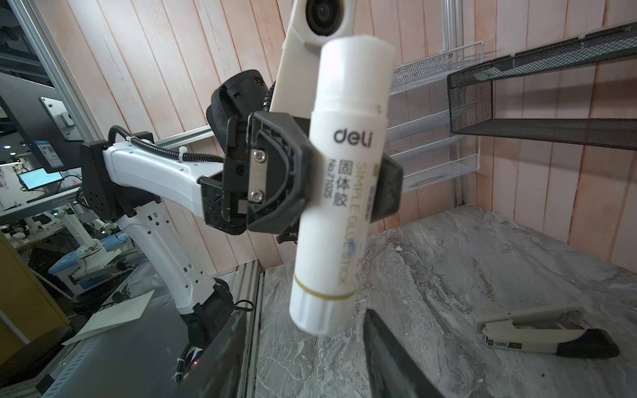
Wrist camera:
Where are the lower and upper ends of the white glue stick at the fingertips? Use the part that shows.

(316, 335) and (364, 35)

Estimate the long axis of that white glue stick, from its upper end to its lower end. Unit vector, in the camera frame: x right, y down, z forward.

[-0.15, 0.97, 0.20]

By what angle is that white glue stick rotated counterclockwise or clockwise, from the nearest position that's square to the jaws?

8° clockwise

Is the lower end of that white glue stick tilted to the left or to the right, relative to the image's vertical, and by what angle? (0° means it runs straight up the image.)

9° to the left

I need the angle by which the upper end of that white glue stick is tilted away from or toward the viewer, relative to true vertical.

10° away from the viewer

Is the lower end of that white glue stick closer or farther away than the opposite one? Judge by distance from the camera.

Farther away

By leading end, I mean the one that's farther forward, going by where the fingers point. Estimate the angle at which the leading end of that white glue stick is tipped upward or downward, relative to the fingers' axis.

75° upward

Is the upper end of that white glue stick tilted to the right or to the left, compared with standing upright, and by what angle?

23° to the right

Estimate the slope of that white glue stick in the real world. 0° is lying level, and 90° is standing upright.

66°

